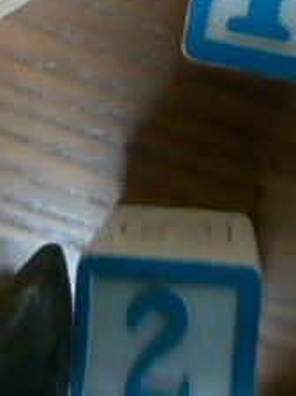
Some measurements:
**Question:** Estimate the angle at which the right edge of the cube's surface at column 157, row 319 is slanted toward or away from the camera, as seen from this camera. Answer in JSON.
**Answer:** {"direction": "toward", "degrees": 4}

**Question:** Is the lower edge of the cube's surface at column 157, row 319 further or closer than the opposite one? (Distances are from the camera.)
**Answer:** further

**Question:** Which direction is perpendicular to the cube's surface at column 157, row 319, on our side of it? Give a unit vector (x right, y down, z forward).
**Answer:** (-0.09, 0.24, -0.97)

